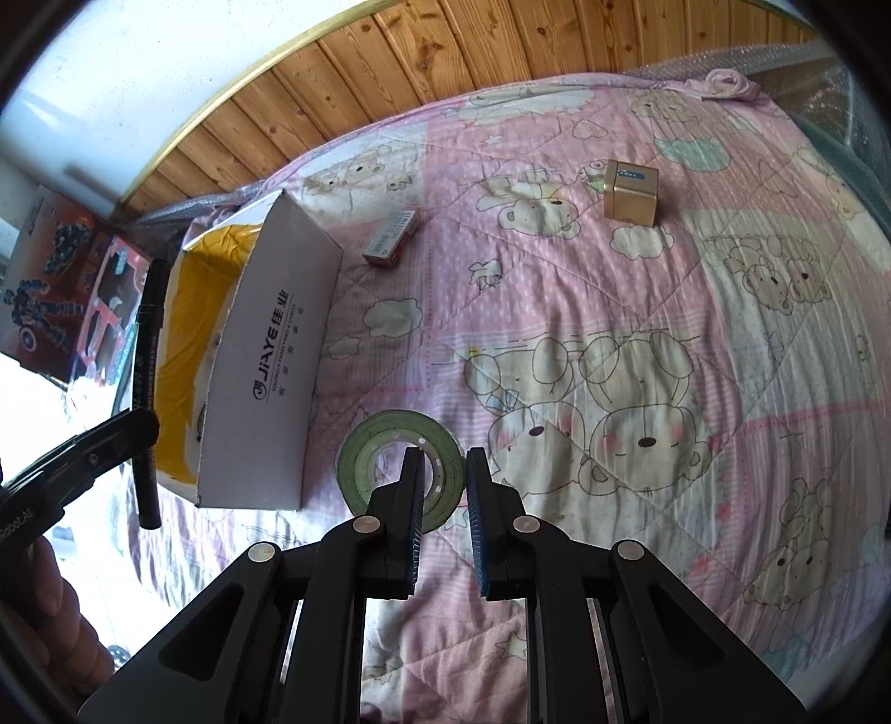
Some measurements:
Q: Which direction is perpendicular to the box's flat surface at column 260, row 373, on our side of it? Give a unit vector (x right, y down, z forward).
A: [0.94, -0.05, -0.33]
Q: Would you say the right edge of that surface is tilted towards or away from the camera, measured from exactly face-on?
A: away from the camera
